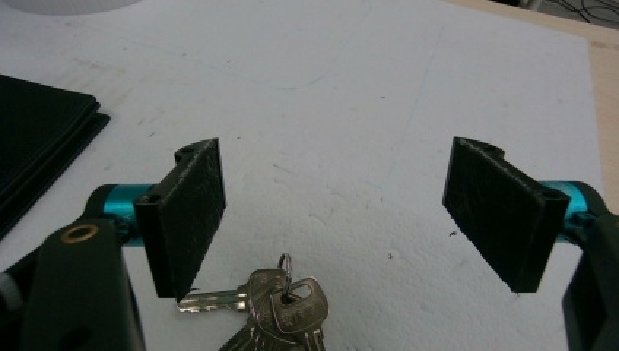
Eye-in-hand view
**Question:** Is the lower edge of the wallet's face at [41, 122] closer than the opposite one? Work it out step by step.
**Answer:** Normal (right, down, forward): x=0.05, y=-0.56, z=-0.83
Result: yes

